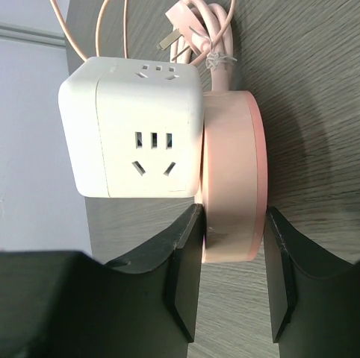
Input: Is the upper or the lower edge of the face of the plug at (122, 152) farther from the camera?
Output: Lower.
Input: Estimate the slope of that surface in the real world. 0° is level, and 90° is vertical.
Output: 65°.
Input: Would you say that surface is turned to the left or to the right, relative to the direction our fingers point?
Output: Right.
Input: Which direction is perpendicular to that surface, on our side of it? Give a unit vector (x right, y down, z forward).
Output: x=0.00, y=0.55, z=-0.84
